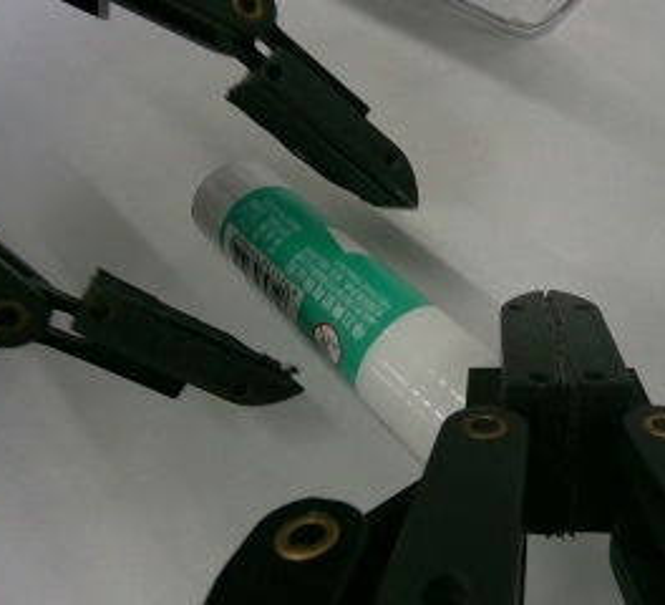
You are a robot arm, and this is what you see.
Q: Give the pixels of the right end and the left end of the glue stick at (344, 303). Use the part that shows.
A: (464, 417) and (210, 175)
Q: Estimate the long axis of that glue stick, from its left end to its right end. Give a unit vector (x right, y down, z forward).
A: x=0.58, y=0.58, z=-0.58
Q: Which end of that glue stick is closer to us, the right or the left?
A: The right end
